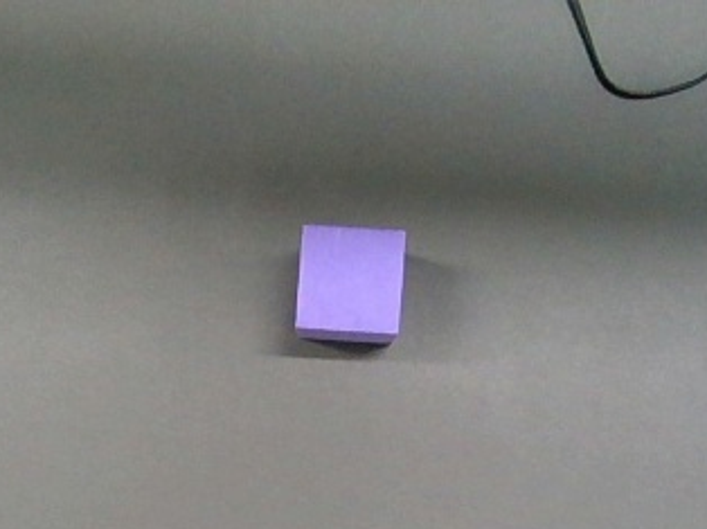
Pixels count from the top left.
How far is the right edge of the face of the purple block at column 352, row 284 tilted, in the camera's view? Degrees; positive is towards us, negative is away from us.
1

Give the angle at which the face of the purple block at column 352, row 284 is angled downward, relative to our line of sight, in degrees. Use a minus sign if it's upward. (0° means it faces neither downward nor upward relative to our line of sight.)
-9

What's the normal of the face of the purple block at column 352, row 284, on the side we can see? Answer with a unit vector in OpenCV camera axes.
(-0.01, -0.18, -0.98)

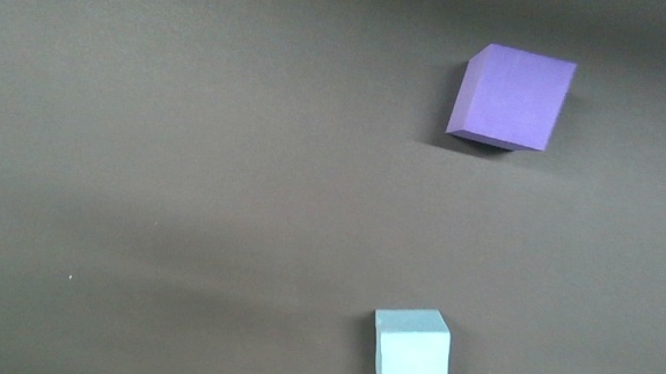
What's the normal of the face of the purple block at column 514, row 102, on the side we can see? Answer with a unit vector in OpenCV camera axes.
(-0.06, 0.06, -1.00)

